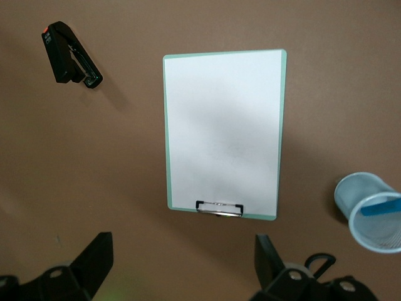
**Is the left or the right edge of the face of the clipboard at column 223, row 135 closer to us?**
right

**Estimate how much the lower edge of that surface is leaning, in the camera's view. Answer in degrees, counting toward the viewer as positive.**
-7

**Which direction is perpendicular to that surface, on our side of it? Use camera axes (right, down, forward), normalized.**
(-0.26, 0.18, -0.95)

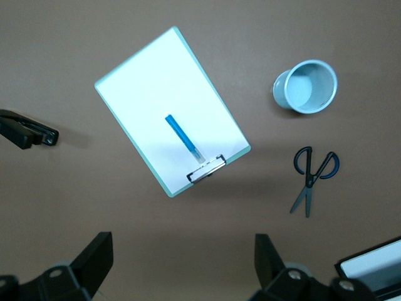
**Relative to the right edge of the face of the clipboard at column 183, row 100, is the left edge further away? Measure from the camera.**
yes

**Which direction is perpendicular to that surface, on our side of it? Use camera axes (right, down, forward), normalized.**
(-0.08, 0.17, -0.98)

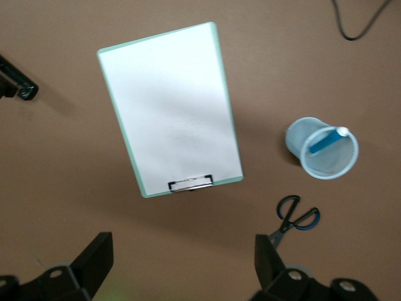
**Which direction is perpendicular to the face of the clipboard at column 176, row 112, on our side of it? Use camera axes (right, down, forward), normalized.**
(-0.05, 0.28, -0.96)

